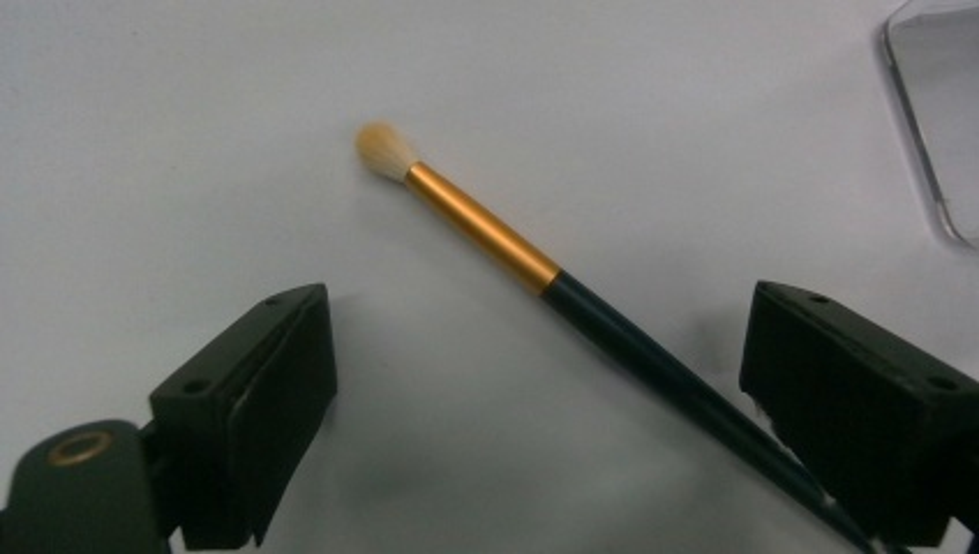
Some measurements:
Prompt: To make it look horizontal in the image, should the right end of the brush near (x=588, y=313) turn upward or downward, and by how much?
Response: Turn it 38 degrees up.

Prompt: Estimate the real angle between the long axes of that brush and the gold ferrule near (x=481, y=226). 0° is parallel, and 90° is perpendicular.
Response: 2 degrees.

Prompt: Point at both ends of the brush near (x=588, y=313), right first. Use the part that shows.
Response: (x=878, y=542) and (x=359, y=132)

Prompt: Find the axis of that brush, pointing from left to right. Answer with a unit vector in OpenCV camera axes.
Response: (0.78, 0.62, -0.02)

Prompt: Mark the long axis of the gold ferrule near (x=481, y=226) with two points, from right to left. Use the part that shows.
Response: (x=551, y=281) and (x=409, y=170)

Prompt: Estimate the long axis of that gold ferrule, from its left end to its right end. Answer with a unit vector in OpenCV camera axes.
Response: (0.78, 0.62, -0.05)

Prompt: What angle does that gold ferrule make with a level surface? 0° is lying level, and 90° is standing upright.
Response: 0 degrees.

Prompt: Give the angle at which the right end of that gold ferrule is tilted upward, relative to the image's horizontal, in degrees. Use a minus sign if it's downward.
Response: -38

